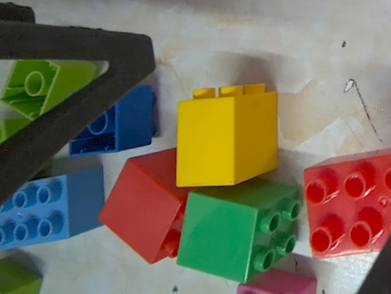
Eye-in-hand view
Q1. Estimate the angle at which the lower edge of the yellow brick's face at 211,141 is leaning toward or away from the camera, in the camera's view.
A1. 9 degrees away from the camera

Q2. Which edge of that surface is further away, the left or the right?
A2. The left edge

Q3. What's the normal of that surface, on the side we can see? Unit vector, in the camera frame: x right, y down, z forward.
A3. x=-0.69, y=0.12, z=-0.72

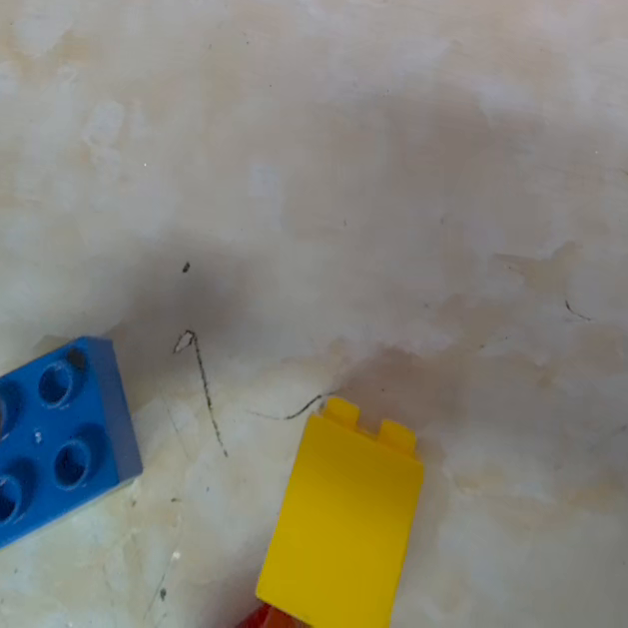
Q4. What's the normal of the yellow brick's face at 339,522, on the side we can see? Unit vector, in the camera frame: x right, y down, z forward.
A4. x=-0.09, y=-0.07, z=-0.99

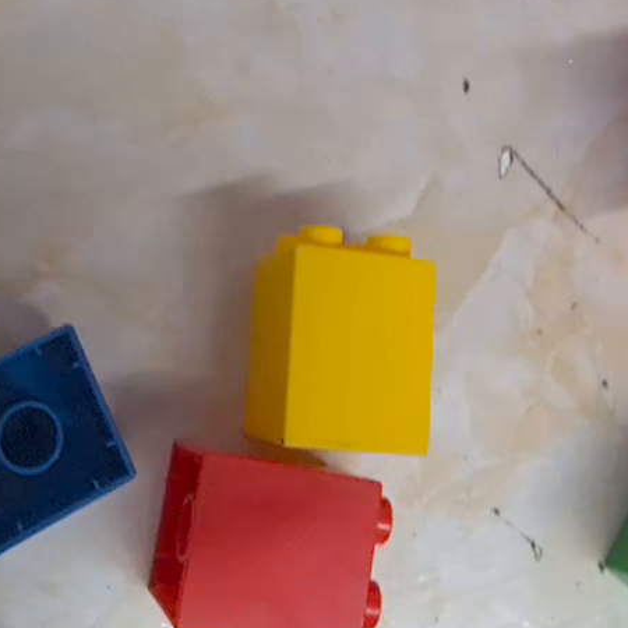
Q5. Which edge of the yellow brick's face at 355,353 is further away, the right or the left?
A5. The right edge

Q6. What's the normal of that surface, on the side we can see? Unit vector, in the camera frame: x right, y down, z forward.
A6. x=0.32, y=-0.05, z=-0.95

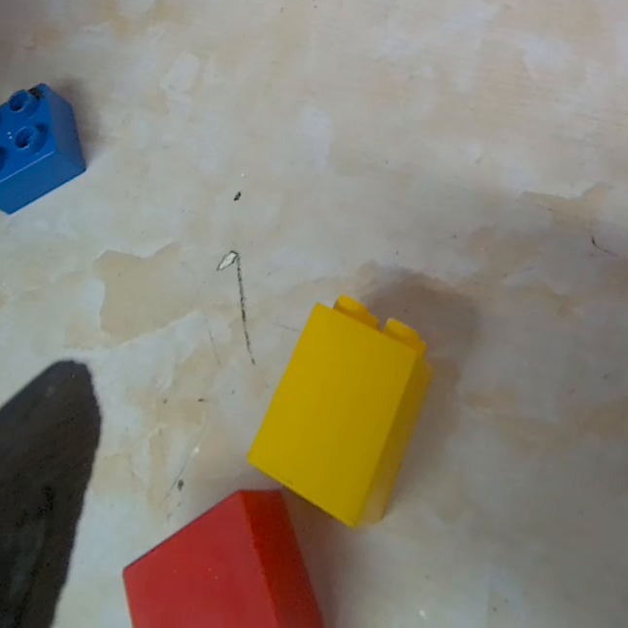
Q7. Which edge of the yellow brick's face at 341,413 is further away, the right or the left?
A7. The left edge

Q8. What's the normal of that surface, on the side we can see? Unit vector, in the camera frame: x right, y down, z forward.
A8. x=-0.30, y=-0.19, z=-0.93

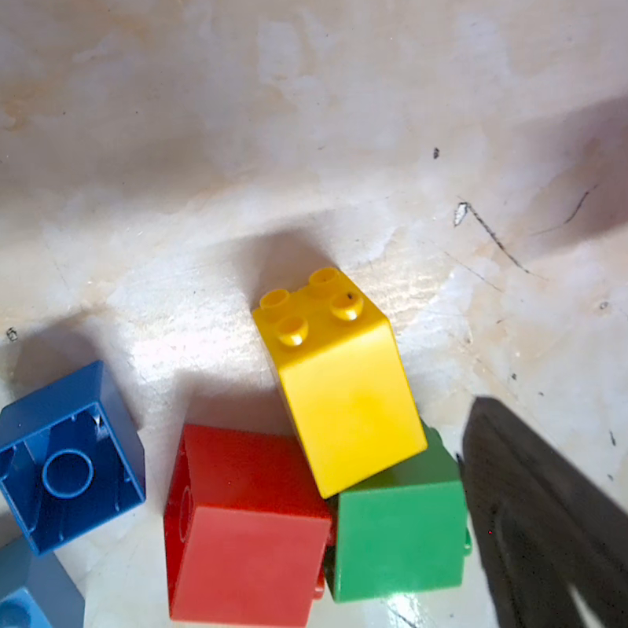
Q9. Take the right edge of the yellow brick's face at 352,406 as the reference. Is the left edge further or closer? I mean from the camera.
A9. Closer

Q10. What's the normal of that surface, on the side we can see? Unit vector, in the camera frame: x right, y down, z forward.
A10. x=0.32, y=0.41, z=-0.85

